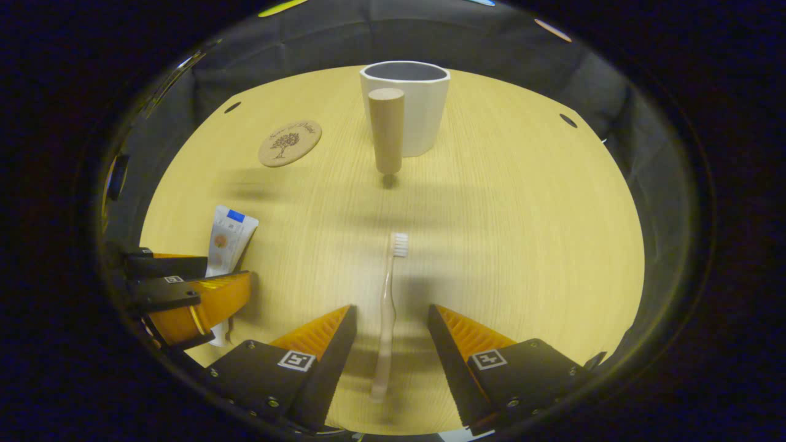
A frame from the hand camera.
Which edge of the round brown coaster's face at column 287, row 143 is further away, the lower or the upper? The upper edge
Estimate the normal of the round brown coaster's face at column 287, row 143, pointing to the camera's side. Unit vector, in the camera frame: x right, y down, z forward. x=0.01, y=-0.31, z=-0.95
